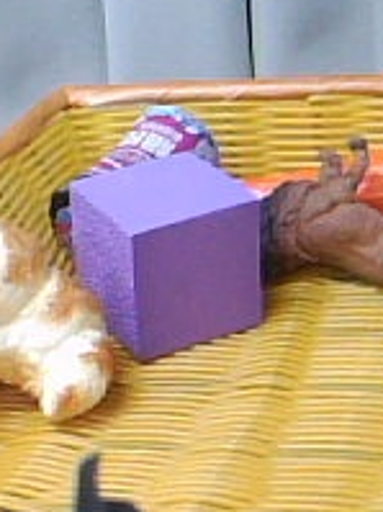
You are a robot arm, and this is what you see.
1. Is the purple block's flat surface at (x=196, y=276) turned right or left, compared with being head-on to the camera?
Right
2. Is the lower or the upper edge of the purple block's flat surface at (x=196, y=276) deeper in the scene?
Lower
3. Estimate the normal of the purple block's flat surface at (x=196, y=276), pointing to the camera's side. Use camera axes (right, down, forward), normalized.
x=0.48, y=0.42, z=-0.77
